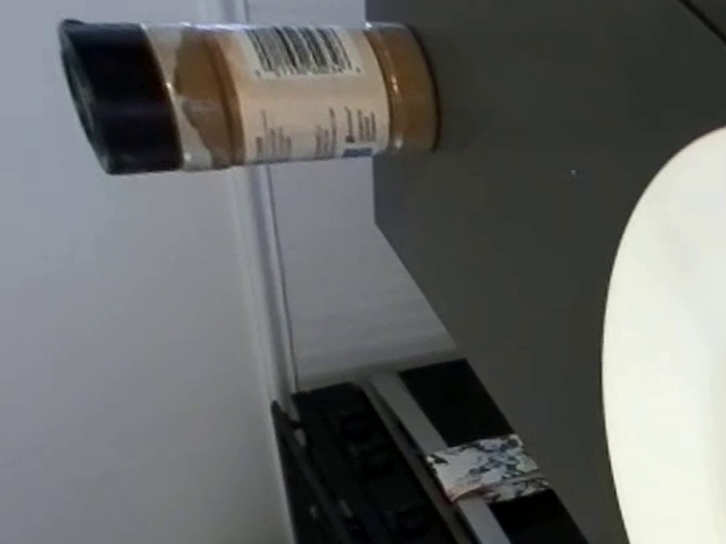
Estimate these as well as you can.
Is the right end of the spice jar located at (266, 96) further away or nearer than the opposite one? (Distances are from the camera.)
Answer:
Further away.
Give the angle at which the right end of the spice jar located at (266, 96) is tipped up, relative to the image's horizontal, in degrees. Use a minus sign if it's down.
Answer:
4
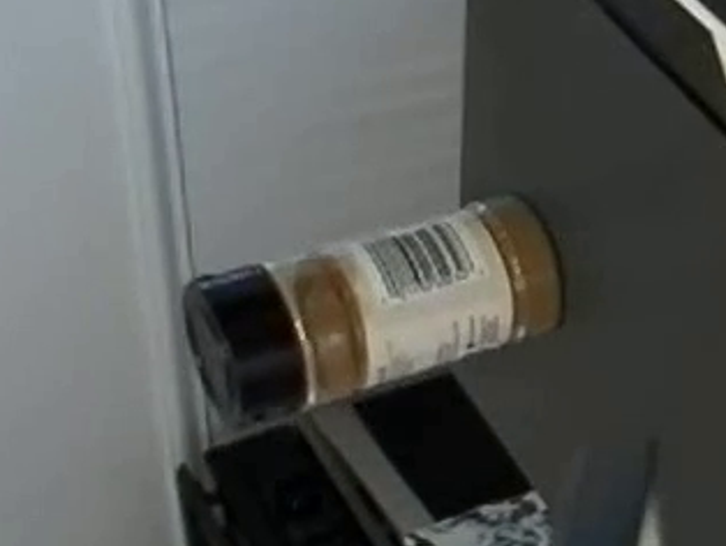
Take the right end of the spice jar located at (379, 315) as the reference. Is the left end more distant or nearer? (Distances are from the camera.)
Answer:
Nearer.
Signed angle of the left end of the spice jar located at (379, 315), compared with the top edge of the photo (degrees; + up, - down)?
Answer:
-18
